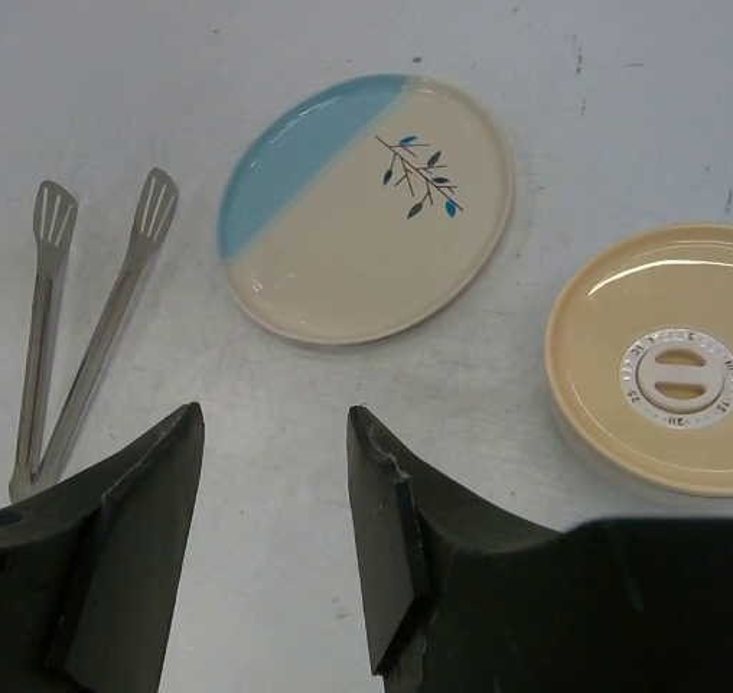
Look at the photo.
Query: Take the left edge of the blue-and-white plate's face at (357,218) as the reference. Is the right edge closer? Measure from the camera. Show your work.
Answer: Normal (right, down, forward): [-0.28, -0.32, -0.91]
Result: yes
